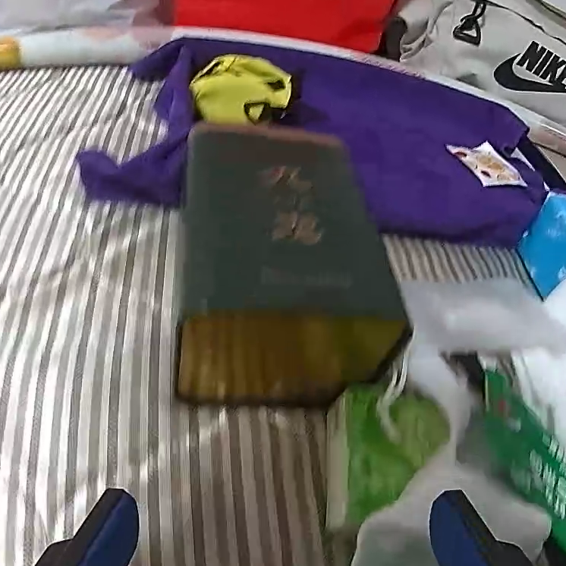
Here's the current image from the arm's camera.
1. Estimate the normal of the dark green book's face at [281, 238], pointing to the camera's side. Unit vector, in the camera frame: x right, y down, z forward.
[0.21, -0.67, -0.72]
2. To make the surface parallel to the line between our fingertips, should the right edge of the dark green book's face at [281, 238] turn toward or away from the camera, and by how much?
turn it 11 degrees toward the camera
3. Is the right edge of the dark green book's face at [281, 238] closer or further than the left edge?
further
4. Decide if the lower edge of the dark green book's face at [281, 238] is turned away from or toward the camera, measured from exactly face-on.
toward the camera
